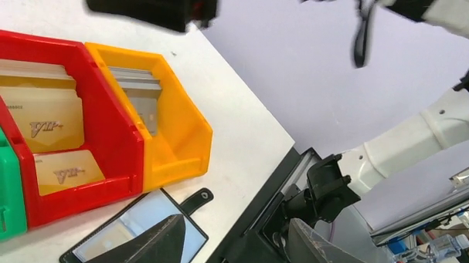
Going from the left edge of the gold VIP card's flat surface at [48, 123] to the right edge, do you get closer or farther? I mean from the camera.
farther
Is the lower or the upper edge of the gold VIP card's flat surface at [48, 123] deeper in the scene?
the lower edge
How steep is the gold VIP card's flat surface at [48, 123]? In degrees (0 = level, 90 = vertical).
47 deg
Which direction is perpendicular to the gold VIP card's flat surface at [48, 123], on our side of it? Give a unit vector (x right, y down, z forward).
x=0.83, y=0.18, z=-0.52
